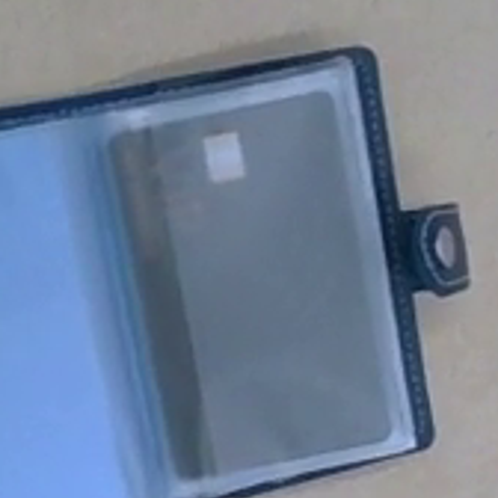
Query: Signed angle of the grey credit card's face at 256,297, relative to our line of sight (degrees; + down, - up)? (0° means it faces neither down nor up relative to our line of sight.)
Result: 2
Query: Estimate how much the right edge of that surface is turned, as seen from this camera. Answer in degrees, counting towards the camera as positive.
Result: -11
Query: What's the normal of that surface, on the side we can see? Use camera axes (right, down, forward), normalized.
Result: [0.19, -0.01, -0.98]
